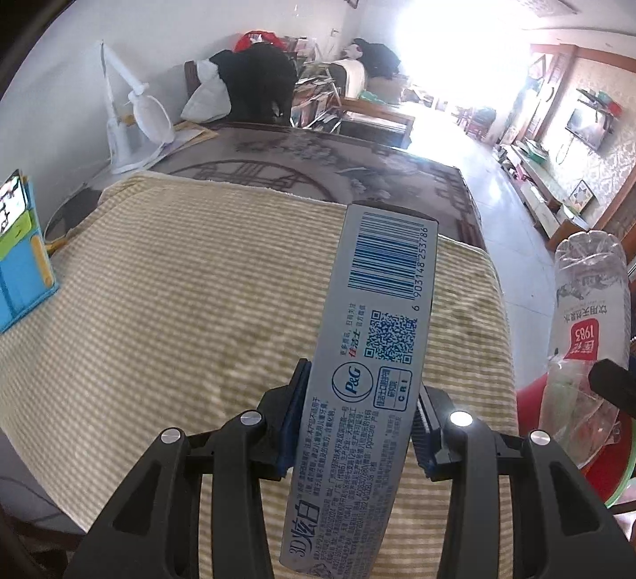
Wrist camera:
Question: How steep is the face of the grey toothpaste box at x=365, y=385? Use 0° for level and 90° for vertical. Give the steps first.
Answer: Normal (right, down, forward): x=-0.10, y=-0.28, z=-0.95
Up: x=0.09, y=-0.62, z=-0.78
Result: 24°.

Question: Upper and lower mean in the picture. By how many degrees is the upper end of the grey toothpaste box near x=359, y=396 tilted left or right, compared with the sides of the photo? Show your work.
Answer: Ends: upper x=394, y=207; lower x=318, y=577
Result: Right by 12°.

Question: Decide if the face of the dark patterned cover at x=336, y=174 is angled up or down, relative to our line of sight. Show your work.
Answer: Normal (right, down, forward): x=0.08, y=-0.62, z=-0.78
Result: Up.

